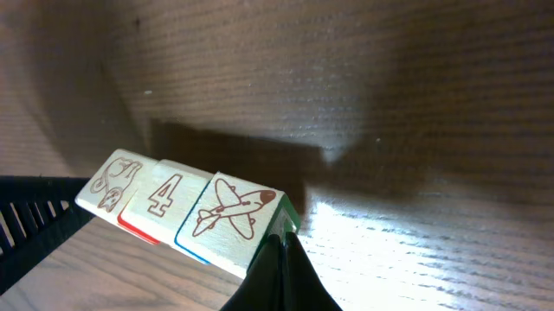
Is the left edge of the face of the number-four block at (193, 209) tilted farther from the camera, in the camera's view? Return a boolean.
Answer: True
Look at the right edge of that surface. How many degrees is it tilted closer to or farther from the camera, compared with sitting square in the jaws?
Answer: Closer to the camera by 14°.
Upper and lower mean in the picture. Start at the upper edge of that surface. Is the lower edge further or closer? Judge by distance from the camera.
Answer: Closer.
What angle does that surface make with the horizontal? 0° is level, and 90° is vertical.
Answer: 45°.
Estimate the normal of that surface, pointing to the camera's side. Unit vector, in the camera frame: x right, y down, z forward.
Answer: x=-0.23, y=-0.55, z=-0.80
